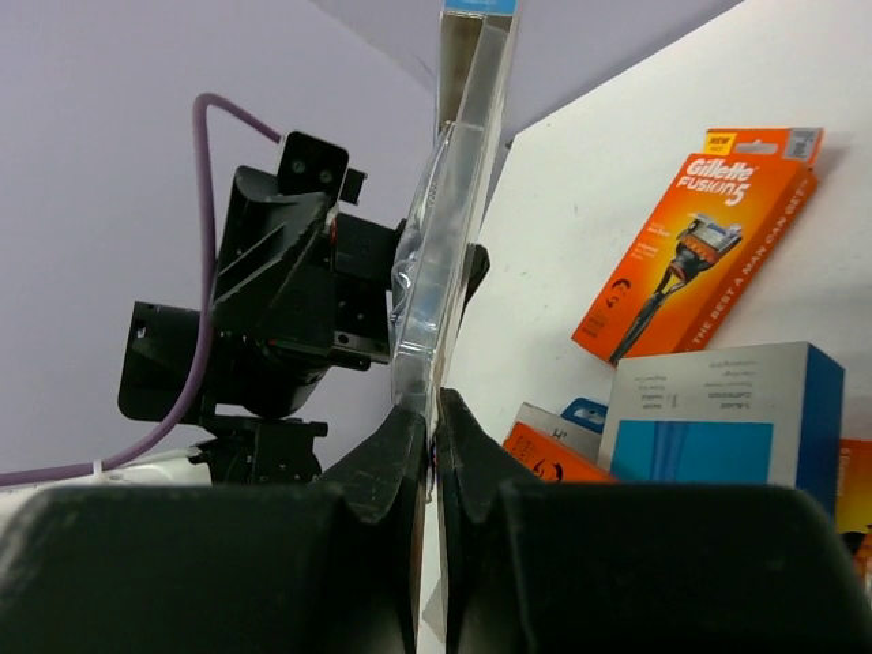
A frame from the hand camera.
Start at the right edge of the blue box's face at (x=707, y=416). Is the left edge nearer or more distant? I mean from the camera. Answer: More distant
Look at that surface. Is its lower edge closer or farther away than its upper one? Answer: Closer
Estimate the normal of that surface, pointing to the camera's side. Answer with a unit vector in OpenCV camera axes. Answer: x=-0.81, y=-0.43, z=-0.41
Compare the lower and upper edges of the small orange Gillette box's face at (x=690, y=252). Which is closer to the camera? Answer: The lower edge
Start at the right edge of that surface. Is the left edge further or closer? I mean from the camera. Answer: Further
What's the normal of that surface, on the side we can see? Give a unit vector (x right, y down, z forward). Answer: x=-0.79, y=-0.44, z=-0.43
